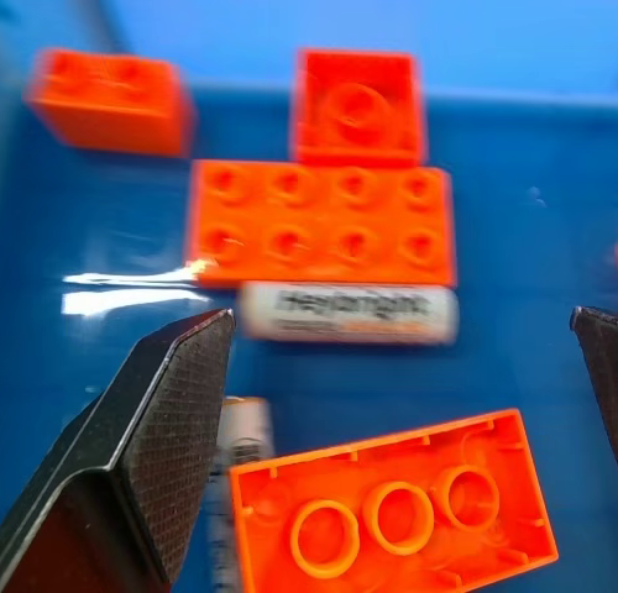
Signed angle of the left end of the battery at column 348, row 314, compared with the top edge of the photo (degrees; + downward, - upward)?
-3
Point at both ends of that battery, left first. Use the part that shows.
column 239, row 308 and column 457, row 319
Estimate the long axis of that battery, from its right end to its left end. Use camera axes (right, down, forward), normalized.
(-1.00, -0.05, 0.00)
